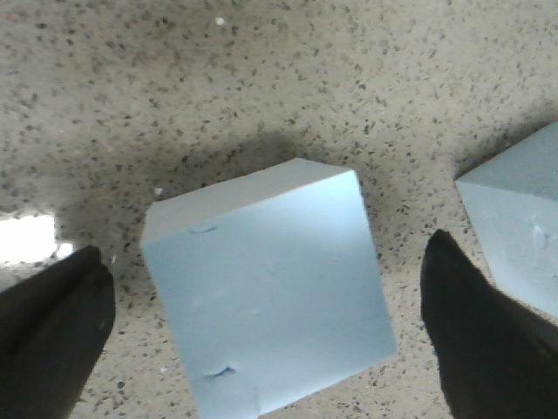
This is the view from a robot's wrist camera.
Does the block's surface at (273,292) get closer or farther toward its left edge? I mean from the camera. closer
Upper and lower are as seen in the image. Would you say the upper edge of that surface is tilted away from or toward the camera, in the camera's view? toward the camera
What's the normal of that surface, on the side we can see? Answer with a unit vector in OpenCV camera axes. (0.24, 0.16, -0.96)
